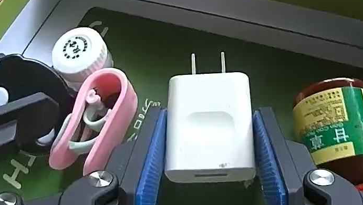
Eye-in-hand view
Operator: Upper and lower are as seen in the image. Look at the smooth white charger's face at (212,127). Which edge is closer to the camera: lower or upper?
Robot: the lower edge
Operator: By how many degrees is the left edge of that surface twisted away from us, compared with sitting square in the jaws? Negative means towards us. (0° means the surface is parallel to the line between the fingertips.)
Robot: -1
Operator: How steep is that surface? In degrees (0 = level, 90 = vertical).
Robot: 5 degrees
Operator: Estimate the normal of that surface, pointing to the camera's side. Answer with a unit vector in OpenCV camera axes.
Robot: (-0.05, -0.45, -0.89)
